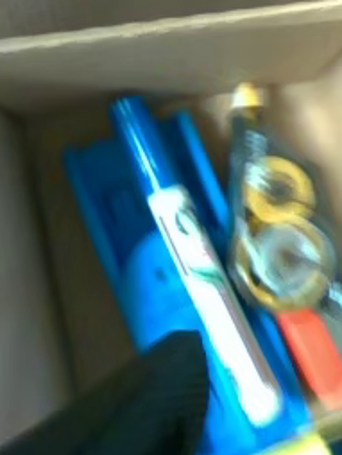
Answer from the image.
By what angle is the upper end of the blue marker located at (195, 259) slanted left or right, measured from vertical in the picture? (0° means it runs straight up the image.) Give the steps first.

Ends: upper (121, 99); lower (271, 421)
Result: left by 25°

